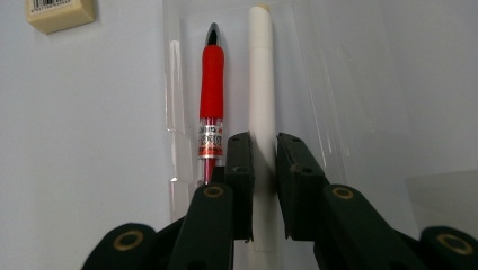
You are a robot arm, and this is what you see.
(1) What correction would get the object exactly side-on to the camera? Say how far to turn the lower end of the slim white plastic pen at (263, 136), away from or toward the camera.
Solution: Turn it 19° away from the camera
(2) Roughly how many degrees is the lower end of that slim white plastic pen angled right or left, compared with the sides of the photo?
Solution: 1° right
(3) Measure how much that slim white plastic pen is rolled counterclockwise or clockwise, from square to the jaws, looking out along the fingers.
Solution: 0°
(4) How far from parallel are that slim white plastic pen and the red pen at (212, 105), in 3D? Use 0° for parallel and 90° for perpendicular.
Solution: 2°
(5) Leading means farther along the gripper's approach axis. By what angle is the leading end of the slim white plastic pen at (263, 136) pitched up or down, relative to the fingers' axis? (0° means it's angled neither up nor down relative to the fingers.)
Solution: 57° up
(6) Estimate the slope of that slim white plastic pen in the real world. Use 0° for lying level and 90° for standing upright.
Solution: 2°
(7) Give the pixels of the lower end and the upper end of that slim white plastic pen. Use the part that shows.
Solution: (266, 269) and (260, 5)
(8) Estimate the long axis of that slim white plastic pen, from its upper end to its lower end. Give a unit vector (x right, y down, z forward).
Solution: [0.00, 0.97, -0.26]
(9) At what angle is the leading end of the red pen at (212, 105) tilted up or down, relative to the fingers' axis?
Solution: 59° up
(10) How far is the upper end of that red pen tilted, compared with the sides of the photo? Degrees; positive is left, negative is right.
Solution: -2
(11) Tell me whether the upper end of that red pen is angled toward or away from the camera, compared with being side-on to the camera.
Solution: Away
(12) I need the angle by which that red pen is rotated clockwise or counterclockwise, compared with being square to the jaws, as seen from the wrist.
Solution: 0°
